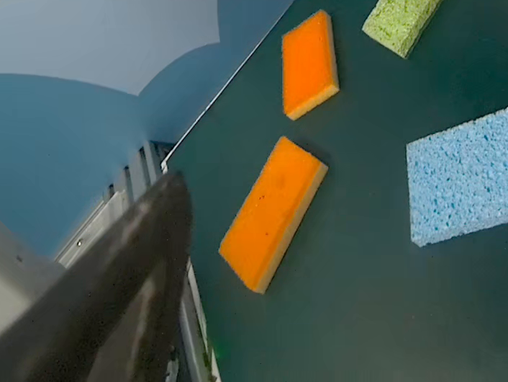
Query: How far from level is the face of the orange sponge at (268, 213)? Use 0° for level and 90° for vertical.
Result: 1 deg.
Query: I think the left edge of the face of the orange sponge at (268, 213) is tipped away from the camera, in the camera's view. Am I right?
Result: Yes.
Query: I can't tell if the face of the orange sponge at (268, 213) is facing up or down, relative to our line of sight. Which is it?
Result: Up.
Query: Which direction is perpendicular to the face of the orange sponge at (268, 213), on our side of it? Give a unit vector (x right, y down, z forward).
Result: [-0.69, -0.33, -0.64]
